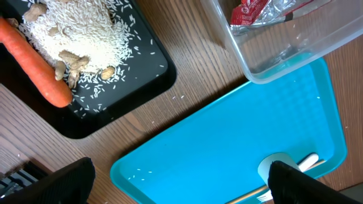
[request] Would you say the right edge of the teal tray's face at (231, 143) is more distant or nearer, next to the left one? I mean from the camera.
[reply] more distant
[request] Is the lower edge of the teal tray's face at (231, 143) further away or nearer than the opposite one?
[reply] further away
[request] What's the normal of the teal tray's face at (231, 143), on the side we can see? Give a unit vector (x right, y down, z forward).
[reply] x=0.11, y=0.45, z=-0.89
